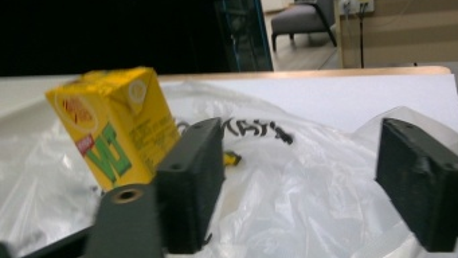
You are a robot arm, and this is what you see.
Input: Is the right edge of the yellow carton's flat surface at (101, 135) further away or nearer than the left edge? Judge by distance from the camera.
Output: Nearer.
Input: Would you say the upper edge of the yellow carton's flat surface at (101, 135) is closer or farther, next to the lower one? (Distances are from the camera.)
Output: Closer.
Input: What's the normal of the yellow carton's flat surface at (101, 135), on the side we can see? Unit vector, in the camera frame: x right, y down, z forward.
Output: x=-0.52, y=0.47, z=-0.71
